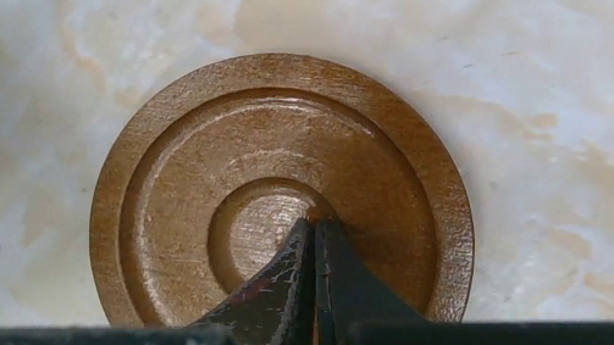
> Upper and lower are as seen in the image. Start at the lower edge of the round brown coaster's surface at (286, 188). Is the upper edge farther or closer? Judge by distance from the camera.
Closer.
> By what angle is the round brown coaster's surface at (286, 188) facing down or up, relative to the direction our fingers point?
45° up.
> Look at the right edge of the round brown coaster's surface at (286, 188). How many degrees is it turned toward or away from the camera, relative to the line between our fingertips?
7° toward.
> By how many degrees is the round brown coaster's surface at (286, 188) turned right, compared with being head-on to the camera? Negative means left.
-11
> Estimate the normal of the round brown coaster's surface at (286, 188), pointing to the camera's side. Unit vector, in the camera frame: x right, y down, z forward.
(-0.16, 0.12, -0.98)
